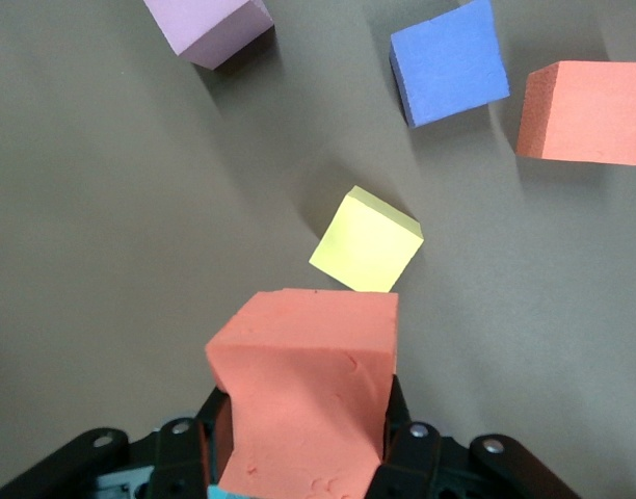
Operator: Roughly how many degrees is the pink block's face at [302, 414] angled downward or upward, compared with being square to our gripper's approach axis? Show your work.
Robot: Normal (right, down, forward): [-0.21, 0.17, -0.96]
Fingers: [0.05, -0.08, 1.00]
Result: down by 6 degrees
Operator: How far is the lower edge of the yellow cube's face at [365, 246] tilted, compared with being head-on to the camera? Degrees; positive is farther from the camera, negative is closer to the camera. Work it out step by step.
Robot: Normal (right, down, forward): [-0.19, 0.28, -0.94]
Result: 16
